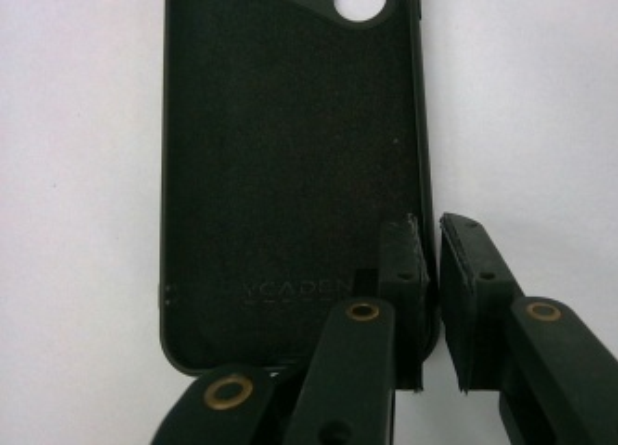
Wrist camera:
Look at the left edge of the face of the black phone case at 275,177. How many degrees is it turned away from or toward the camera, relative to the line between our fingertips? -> away by 2 deg
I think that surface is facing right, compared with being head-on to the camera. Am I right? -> no
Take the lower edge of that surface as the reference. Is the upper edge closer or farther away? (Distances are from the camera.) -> farther away
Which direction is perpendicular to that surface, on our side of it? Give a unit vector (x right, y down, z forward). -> [-0.23, -0.10, -0.97]
